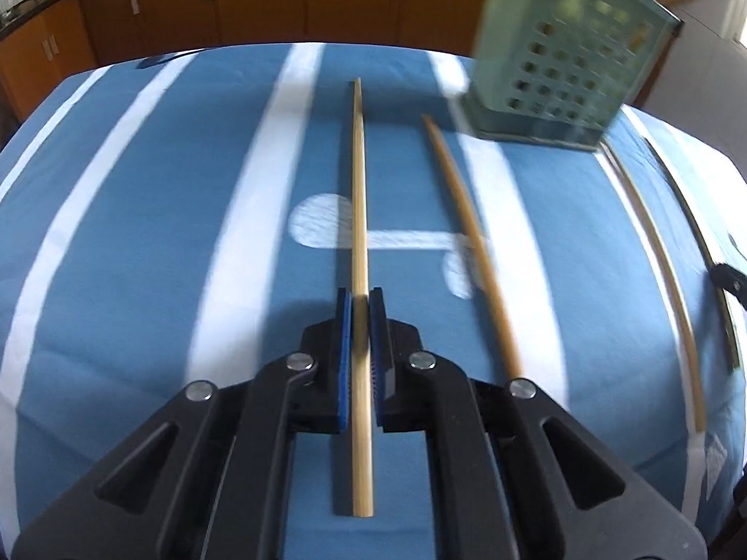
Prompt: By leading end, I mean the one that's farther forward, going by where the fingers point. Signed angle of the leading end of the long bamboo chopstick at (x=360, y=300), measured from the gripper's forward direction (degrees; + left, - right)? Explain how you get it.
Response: Ends: upper (x=357, y=79); lower (x=363, y=517)
Axis, lower to upper (right, down, forward): [-0.03, -0.89, 0.46]
Fingers: [-0.05, -0.44, 0.90]
Result: 1

